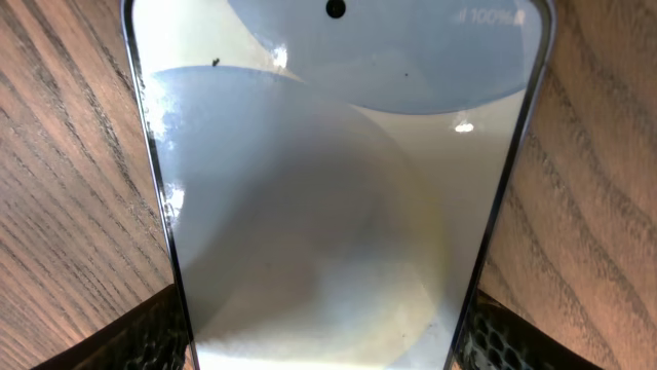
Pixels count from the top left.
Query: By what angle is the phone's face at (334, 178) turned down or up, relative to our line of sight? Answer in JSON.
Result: {"direction": "down", "degrees": 23}
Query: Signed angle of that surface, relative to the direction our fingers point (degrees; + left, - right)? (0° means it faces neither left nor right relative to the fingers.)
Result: 2
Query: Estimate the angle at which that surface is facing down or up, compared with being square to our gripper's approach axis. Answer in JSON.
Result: {"direction": "up", "degrees": 2}
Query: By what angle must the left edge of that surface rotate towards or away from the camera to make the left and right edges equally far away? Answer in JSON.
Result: {"turn": "towards", "degrees": 1}
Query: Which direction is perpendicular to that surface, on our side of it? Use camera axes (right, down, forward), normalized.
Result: (-0.04, 0.40, -0.92)
